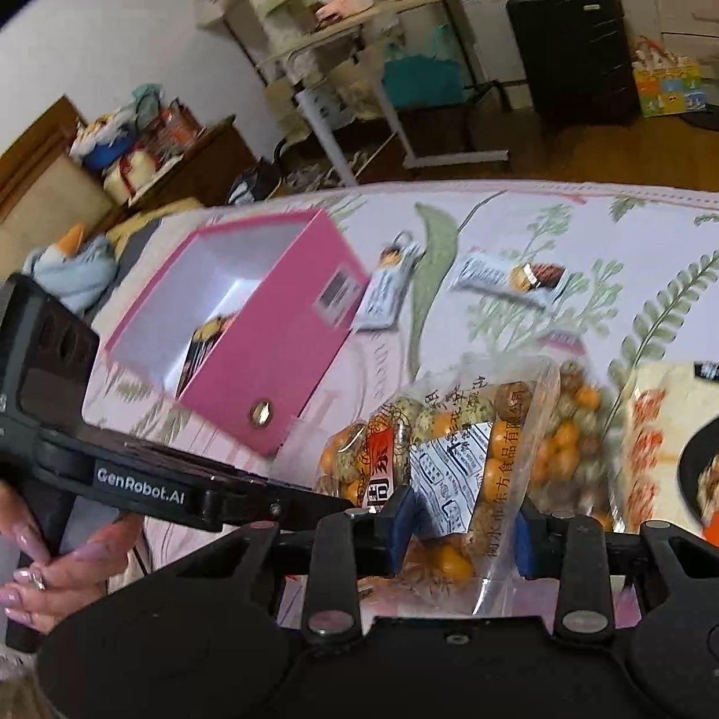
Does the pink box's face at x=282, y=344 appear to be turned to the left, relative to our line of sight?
nope
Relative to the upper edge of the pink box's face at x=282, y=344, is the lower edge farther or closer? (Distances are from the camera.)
farther
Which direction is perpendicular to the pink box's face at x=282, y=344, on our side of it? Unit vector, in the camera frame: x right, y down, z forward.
[0.71, 0.17, -0.69]
